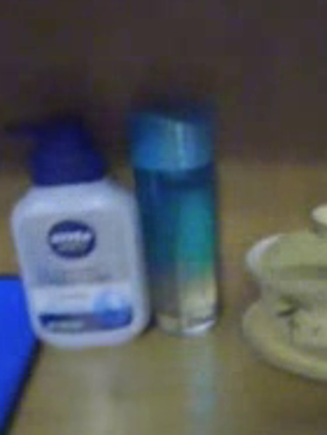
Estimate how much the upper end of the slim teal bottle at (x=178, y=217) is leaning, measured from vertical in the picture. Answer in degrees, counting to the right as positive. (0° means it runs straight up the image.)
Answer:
-7
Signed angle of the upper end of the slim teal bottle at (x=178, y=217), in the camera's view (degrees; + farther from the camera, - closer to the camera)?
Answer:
-25
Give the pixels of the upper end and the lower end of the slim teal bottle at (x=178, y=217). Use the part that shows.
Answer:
(x=163, y=103) and (x=190, y=333)
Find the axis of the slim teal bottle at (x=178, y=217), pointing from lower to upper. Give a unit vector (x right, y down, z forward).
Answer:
[-0.09, -0.91, -0.40]
